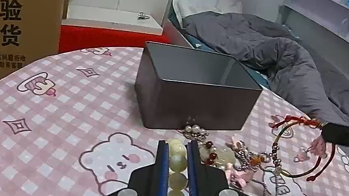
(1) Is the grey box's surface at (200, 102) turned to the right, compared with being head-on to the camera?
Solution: Yep.
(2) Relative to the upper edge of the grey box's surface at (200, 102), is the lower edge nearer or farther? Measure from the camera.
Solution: Farther.
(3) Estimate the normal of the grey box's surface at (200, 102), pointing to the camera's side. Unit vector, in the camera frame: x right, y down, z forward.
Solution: (0.29, 0.59, -0.75)
